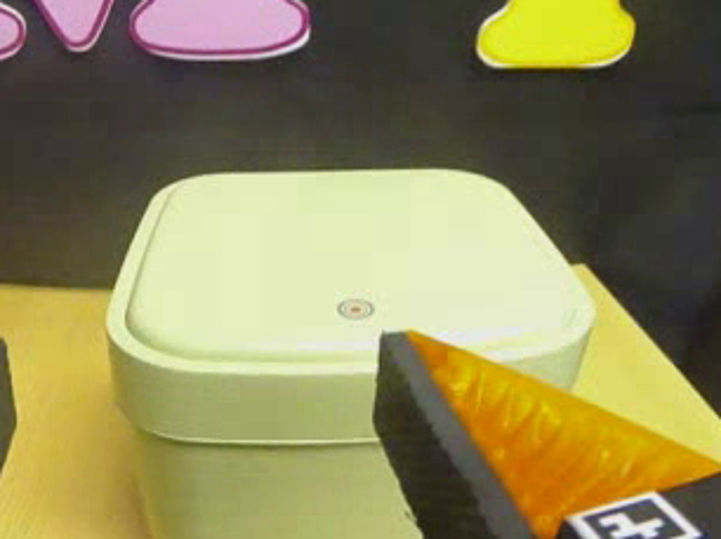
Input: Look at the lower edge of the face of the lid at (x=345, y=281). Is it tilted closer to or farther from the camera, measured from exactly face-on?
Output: Closer to the camera
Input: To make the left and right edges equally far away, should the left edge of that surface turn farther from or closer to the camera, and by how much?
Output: Turn it farther from the camera by 4 degrees
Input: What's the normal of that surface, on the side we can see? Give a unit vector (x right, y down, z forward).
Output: x=0.05, y=-0.85, z=-0.52
